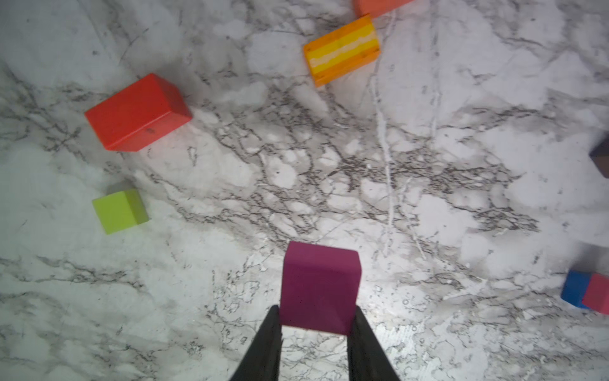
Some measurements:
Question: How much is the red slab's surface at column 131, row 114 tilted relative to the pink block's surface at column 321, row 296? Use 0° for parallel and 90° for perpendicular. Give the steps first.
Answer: Normal (right, down, forward): x=-0.01, y=0.14, z=-0.99
Other normal: x=-0.11, y=0.19, z=-0.98
Result: 6°

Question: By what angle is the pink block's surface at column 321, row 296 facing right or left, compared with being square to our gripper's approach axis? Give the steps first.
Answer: Normal (right, down, forward): x=-0.11, y=0.19, z=-0.98
Fingers: x=0.02, y=-0.43, z=0.90
Result: left by 5°

